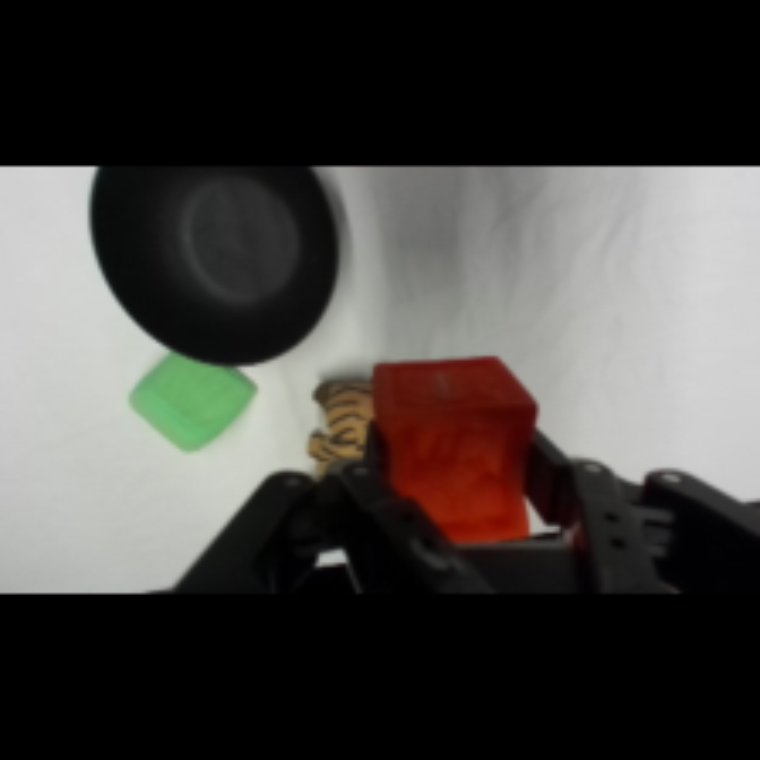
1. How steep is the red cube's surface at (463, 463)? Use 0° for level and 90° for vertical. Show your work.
Normal (right, down, forward): x=0.04, y=0.27, z=-0.96
Up: x=-0.06, y=0.36, z=-0.93
Result: 8 degrees.
